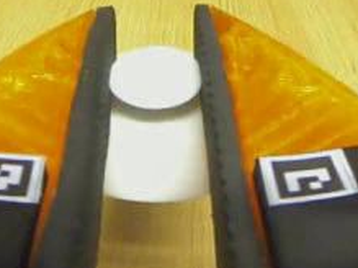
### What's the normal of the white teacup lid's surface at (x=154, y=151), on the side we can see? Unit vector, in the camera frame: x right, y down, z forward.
(0.02, -0.61, -0.79)

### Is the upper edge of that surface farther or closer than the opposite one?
farther

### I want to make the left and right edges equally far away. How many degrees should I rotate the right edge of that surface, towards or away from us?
0°

